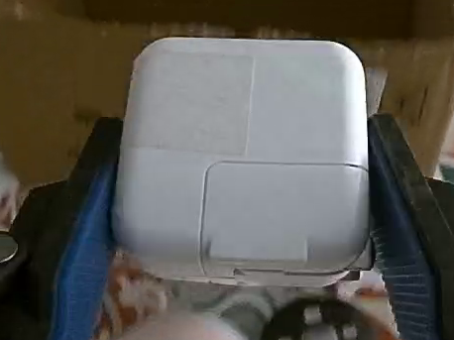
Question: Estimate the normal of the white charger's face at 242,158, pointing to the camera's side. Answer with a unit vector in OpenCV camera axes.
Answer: [-0.04, -0.30, -0.95]

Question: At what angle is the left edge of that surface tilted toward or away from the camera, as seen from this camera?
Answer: Away from the camera by 1°.

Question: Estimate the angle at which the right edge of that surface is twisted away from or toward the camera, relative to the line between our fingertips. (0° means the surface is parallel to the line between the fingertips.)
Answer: Toward the camera by 1°.

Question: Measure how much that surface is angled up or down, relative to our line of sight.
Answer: Up by 19°.

